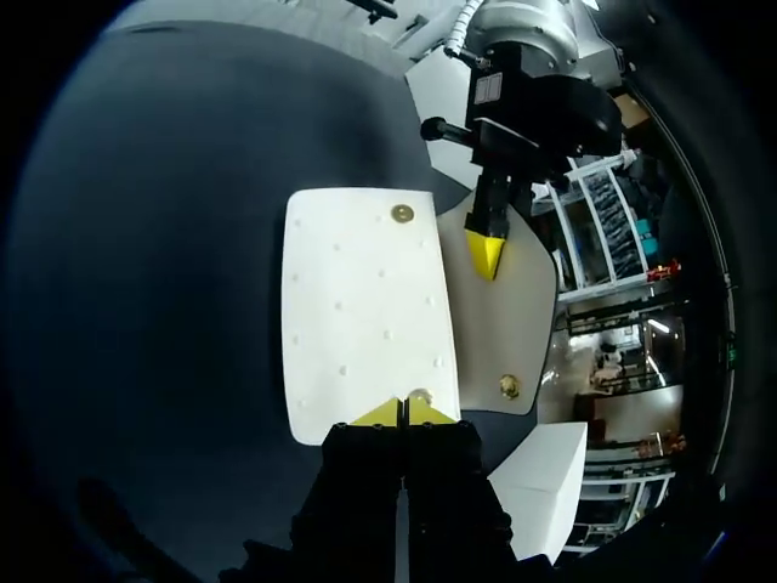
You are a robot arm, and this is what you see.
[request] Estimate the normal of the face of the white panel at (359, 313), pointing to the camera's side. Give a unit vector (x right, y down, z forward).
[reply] x=0.15, y=-0.27, z=-0.95
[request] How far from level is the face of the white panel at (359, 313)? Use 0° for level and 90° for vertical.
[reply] 31°
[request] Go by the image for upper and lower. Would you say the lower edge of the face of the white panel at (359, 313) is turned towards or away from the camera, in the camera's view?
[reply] towards
